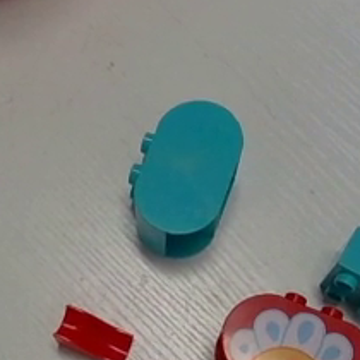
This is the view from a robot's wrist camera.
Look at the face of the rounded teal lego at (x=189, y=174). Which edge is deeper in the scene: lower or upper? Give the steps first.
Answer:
Normal (right, down, forward): x=0.02, y=-0.42, z=-0.91
Result: The upper edge
